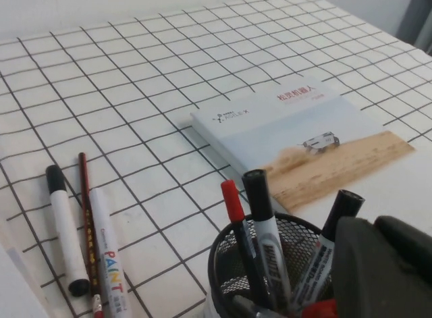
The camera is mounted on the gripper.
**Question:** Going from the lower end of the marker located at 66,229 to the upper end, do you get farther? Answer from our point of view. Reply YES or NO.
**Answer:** YES

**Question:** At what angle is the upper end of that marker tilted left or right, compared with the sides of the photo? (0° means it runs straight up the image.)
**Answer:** Left by 13 degrees

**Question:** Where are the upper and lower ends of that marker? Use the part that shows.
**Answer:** 51,165 and 81,295

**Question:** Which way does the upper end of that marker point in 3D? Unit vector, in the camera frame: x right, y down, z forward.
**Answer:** (-0.41, -0.64, 0.65)

